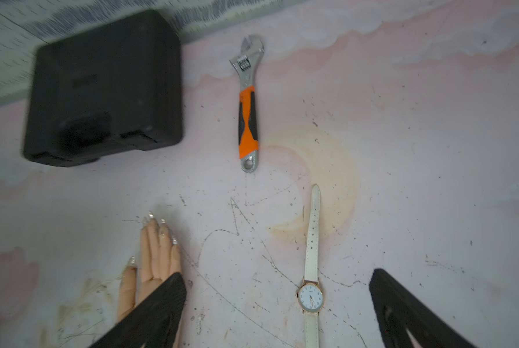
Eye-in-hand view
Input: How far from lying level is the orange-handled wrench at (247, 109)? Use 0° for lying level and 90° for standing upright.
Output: 1 degree
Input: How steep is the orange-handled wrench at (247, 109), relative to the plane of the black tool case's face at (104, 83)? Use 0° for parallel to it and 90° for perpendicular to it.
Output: 1 degree
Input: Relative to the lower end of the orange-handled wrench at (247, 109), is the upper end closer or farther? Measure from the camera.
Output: Farther
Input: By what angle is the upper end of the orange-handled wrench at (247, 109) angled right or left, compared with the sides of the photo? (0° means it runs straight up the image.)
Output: Left by 2 degrees
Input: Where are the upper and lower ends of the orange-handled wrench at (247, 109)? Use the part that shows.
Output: (244, 34) and (249, 172)
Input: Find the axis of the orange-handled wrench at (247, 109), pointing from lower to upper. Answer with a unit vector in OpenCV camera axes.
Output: x=-0.05, y=-0.98, z=0.19
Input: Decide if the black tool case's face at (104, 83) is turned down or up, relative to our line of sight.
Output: Up
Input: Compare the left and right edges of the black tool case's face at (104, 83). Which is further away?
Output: Left
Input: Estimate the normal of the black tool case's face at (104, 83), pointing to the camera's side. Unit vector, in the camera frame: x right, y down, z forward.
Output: x=-0.27, y=-0.15, z=-0.95
